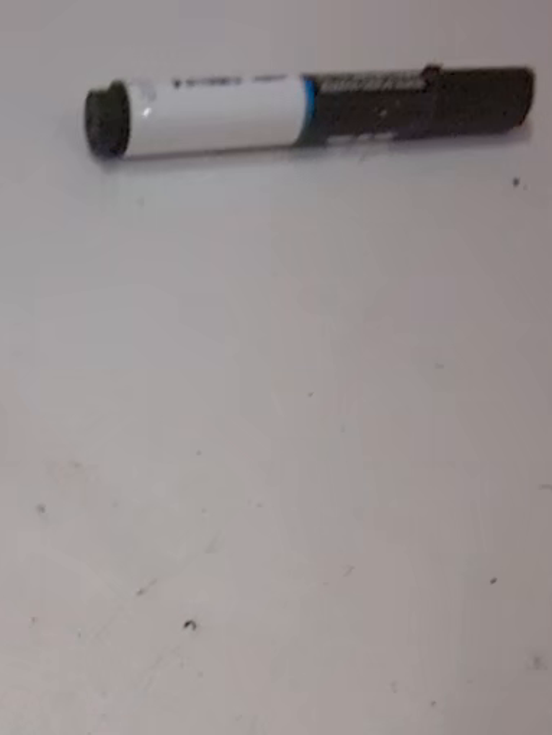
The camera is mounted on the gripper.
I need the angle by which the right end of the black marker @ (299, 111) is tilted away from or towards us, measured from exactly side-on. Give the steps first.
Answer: Ends: right (532, 99); left (84, 123)
Axis, left to right (right, down, forward): [0.87, -0.06, 0.49]
Result: Away from us by 31°.
